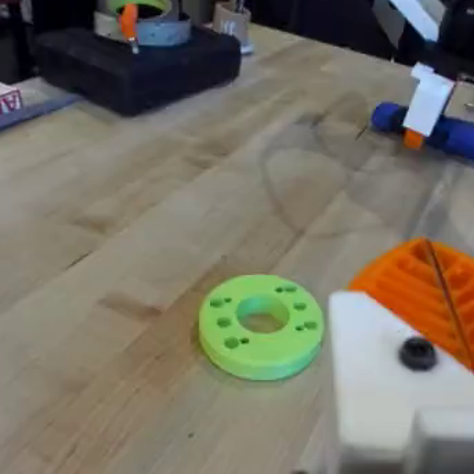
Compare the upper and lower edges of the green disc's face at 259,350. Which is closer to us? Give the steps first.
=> Normal (right, down, forward): x=0.05, y=-0.79, z=-0.61
Result: The lower edge.
